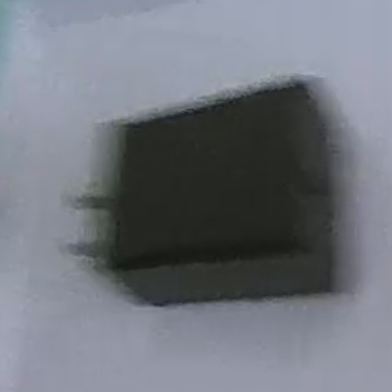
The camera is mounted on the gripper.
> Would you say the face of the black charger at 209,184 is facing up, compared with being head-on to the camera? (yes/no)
Yes.
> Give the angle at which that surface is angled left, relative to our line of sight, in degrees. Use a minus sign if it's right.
30
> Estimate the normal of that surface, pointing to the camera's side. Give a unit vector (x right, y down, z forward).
x=-0.46, y=-0.43, z=-0.78
